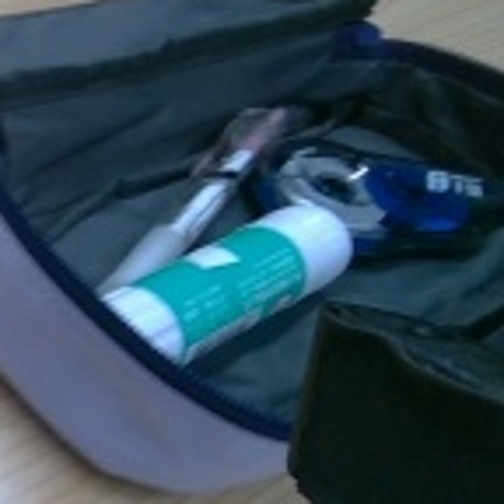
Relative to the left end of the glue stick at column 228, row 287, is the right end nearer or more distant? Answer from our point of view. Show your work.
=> Ends: right column 341, row 227; left column 126, row 341
Axis, left to right (right, down, forward): (0.47, -0.26, 0.84)
Result: More distant.
